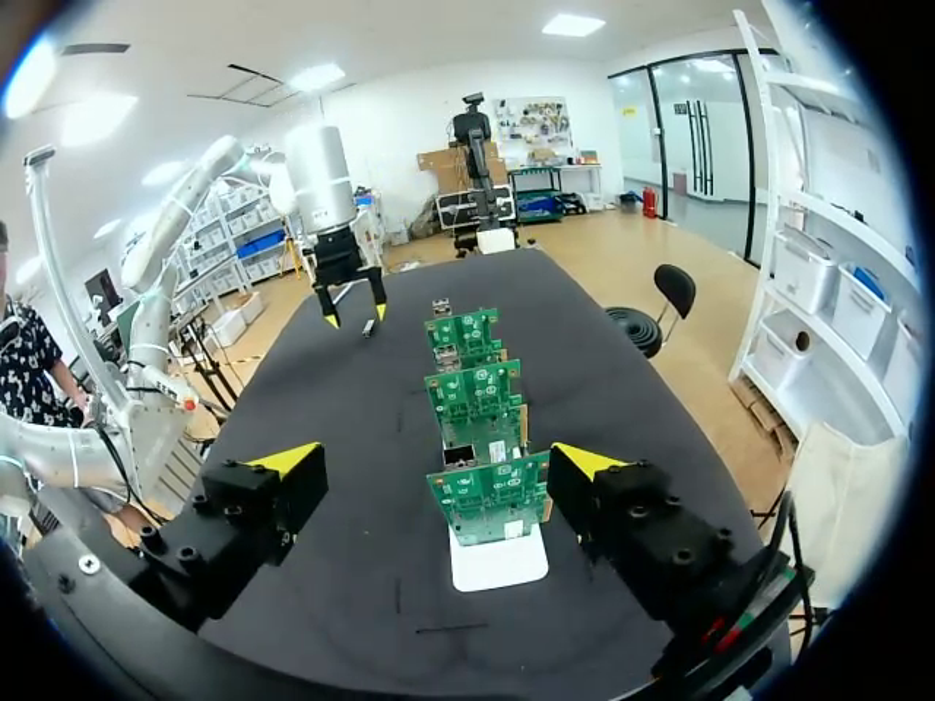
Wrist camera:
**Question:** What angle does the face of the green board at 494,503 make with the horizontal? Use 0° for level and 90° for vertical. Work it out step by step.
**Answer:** Normal (right, down, forward): x=0.12, y=0.56, z=-0.82
Up: x=-0.15, y=-0.80, z=-0.58
Result: 90 deg.

